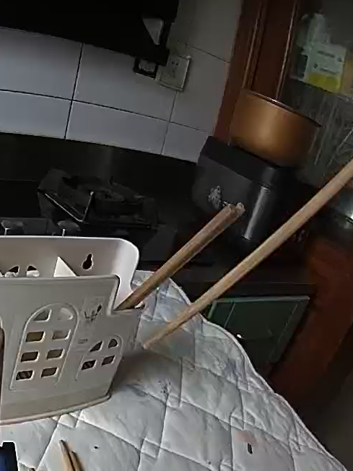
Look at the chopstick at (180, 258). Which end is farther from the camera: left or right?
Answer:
The left end
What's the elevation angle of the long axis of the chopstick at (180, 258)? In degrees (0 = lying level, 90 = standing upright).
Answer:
62°
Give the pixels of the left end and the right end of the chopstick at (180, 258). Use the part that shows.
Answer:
(117, 312) and (241, 202)
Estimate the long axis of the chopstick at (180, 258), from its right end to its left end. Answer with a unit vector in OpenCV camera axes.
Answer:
[-0.64, 0.59, 0.49]
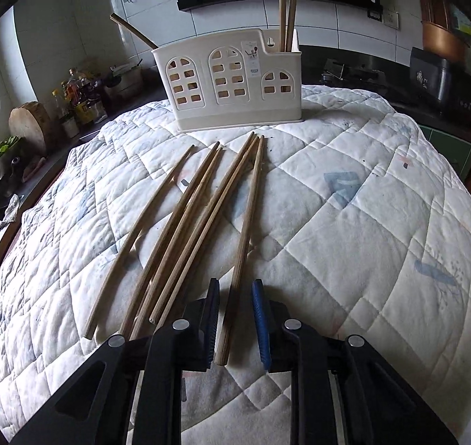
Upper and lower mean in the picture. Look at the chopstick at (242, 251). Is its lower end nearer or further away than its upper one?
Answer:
Nearer
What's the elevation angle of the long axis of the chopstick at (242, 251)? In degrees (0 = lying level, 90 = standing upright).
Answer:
0°
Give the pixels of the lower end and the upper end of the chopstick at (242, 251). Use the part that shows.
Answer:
(219, 365) and (262, 135)
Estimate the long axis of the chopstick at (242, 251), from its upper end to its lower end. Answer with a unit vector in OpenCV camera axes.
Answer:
[-0.18, 0.77, -0.62]
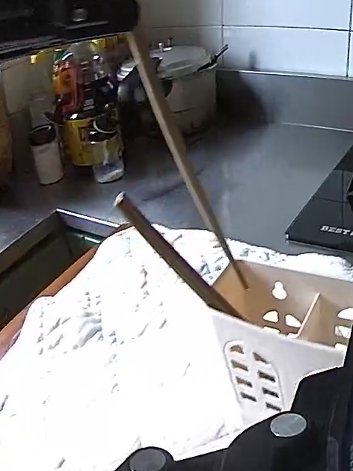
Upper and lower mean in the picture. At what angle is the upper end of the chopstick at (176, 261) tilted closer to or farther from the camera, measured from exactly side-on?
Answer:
Closer to the camera by 23°
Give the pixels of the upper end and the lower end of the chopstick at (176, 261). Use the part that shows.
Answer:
(117, 196) and (239, 324)
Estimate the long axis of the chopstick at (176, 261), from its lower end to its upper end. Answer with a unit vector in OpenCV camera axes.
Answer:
[-0.65, -0.68, -0.34]
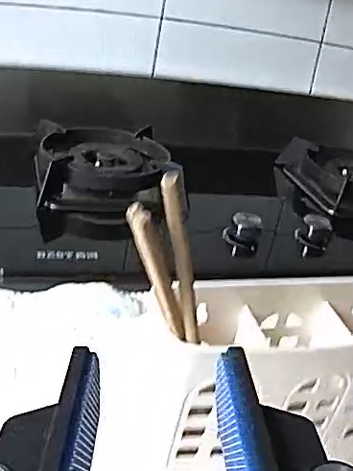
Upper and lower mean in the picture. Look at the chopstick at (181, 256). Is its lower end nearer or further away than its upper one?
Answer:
Further away
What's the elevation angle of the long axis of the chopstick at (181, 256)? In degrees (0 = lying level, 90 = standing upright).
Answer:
70°
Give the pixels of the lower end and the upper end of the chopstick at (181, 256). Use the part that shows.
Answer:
(193, 343) and (168, 170)
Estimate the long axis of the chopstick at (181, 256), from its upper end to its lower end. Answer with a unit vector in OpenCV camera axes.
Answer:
[0.11, 0.77, 0.63]
